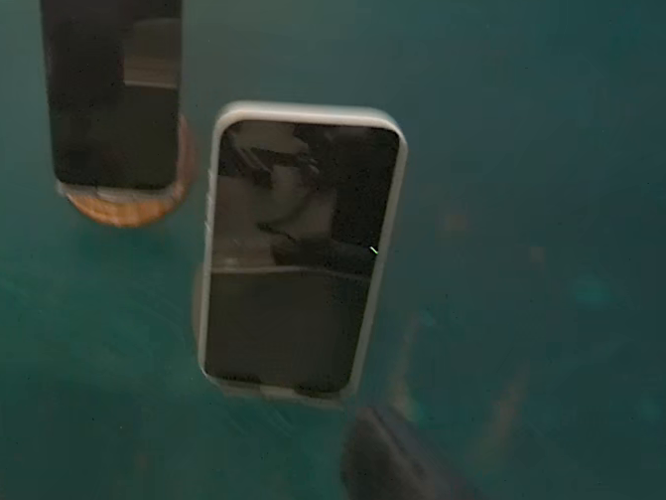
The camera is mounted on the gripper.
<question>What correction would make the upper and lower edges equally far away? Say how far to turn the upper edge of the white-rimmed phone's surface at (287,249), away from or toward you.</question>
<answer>turn it 42 deg away from me</answer>
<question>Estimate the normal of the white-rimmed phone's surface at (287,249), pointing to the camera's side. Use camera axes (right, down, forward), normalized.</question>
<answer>x=0.15, y=0.66, z=-0.73</answer>
